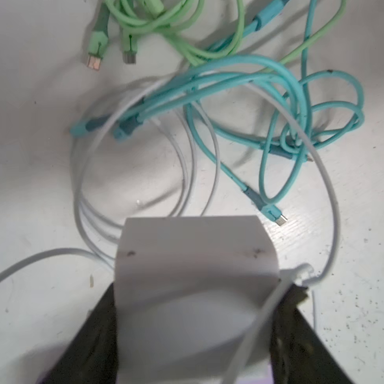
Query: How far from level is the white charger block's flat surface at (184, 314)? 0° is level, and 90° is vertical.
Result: 9°
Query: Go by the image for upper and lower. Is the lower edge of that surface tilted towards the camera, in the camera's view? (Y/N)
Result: N
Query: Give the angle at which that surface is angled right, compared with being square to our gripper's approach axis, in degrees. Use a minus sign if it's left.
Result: 5
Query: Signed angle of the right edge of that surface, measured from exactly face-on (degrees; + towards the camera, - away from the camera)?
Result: -4
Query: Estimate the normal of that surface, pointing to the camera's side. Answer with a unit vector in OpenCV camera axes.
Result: [0.08, 0.30, -0.95]
